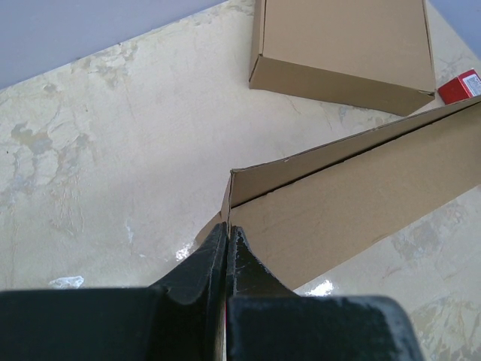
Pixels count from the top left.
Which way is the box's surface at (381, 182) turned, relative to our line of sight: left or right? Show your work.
Normal (right, down, forward): [0.27, 0.06, -0.96]
Result: Right.
